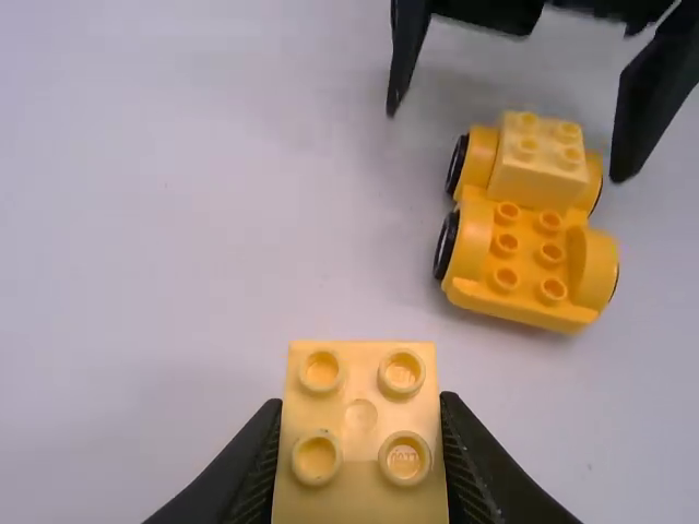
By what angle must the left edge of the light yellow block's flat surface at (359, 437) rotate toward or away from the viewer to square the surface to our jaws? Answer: turn it 1° away from the viewer
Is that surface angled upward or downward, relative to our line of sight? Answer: up
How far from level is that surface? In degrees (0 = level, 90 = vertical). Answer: 6°
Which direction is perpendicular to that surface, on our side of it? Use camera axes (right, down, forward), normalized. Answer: [-0.01, -0.52, -0.85]
